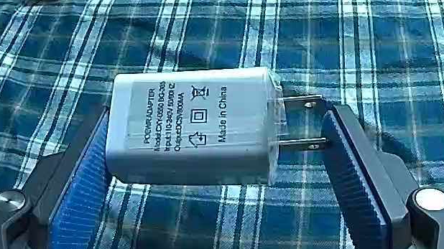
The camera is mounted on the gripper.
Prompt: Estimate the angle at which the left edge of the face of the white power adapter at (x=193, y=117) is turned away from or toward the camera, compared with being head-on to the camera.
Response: 10° away

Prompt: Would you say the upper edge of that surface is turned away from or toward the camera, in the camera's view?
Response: Away

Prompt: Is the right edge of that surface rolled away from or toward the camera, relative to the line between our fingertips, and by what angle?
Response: 6° toward

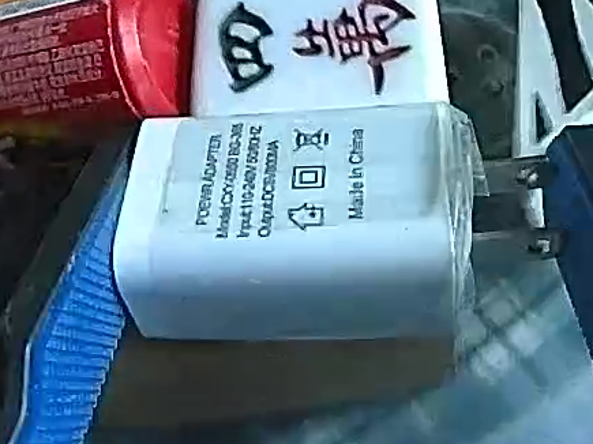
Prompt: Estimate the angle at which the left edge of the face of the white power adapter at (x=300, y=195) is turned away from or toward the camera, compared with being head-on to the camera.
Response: 11° away

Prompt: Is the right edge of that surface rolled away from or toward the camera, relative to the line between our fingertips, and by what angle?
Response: 6° toward

